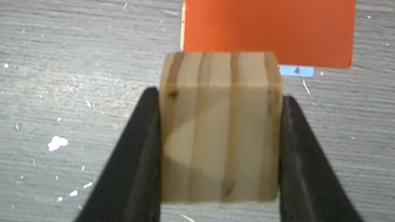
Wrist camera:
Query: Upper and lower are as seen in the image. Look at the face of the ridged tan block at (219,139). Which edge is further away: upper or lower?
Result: the lower edge
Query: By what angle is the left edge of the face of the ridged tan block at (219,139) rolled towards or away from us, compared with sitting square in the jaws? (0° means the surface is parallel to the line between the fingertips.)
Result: 1 degree towards us
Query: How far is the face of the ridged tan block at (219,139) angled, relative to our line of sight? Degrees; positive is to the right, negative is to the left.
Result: -1
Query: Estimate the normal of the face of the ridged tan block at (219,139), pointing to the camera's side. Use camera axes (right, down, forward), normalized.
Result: x=-0.07, y=0.46, z=-0.89
